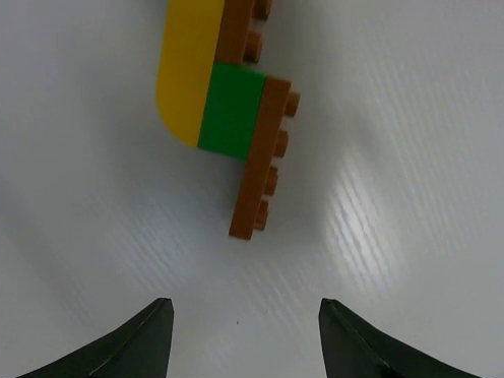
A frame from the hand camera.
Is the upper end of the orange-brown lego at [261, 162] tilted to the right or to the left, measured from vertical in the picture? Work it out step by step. Ends: upper [280, 79]; lower [244, 239]
Result: To the right
